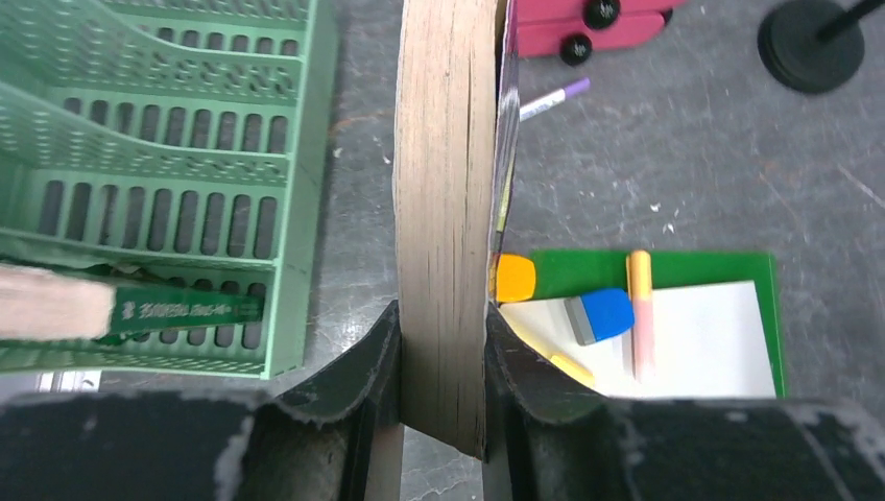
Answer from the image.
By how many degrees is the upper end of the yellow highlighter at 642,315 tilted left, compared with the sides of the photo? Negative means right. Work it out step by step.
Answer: Ends: upper 640,250; lower 644,382
Result: 2
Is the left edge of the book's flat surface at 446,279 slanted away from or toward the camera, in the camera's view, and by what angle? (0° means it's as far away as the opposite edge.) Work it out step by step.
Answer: Normal (right, down, forward): [-0.30, 0.17, -0.94]
Result: 17 degrees away
